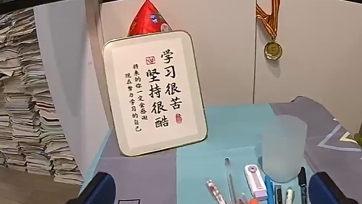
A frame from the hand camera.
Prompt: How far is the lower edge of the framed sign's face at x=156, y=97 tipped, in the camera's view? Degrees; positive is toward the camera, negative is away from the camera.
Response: 2

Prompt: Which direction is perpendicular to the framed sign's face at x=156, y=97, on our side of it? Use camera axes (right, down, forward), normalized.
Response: x=0.17, y=-0.01, z=-0.98

